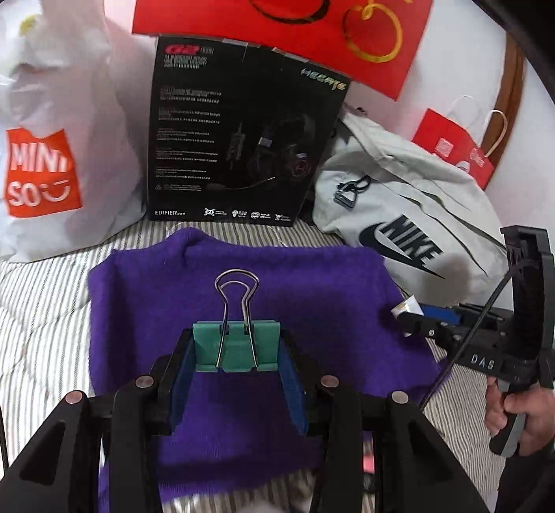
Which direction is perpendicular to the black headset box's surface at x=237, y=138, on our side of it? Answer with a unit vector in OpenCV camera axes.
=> [0.27, 0.72, -0.63]
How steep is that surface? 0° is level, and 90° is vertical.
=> 90°.
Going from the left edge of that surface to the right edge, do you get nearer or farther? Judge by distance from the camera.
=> Farther.
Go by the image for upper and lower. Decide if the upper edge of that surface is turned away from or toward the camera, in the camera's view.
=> Toward.
